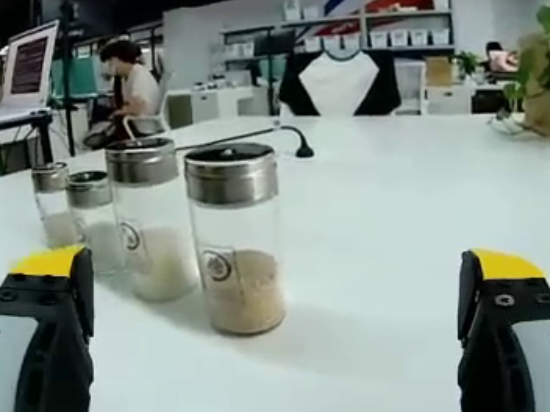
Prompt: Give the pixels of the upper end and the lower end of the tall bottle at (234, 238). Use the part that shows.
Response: (225, 139) and (248, 335)

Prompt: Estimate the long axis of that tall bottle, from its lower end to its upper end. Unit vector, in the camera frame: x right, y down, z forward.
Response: x=-0.05, y=-0.92, z=-0.40

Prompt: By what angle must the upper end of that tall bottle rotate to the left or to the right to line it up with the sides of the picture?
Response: turn it 7° right

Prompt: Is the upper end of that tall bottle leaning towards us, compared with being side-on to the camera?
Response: yes

